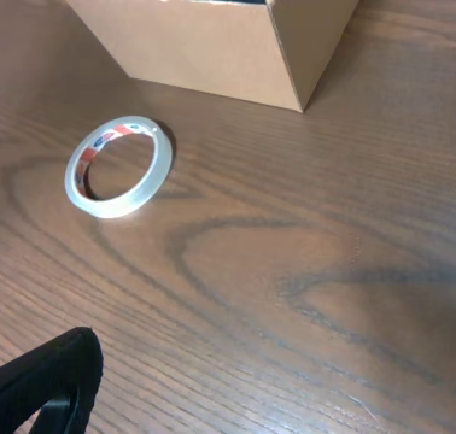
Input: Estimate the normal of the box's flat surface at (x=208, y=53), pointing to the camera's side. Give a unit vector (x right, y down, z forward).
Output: x=-0.43, y=0.88, z=-0.22
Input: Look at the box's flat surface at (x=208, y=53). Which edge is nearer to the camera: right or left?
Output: Right
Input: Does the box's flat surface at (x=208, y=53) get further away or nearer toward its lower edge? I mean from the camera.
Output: Further away
